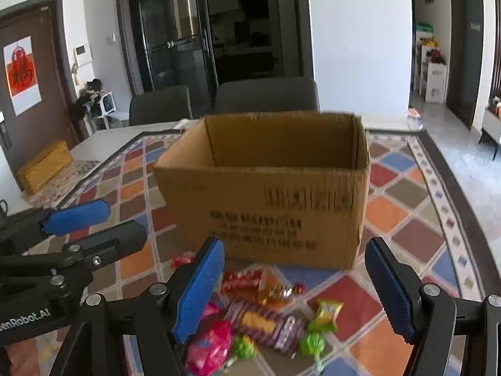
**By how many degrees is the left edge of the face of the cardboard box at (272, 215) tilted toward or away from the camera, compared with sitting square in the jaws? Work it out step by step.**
Normal (right, down, forward): (-0.30, 0.63, -0.72)
Line between the fingertips: (0.98, 0.01, -0.18)
Result: Away by 10°.

